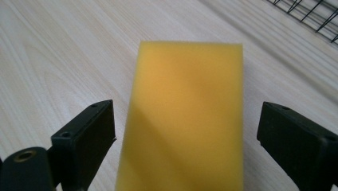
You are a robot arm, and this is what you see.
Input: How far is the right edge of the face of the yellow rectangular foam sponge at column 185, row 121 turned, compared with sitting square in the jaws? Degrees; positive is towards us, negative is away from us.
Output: 7
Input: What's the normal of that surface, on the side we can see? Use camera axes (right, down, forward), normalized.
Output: [-0.11, -0.27, -0.96]
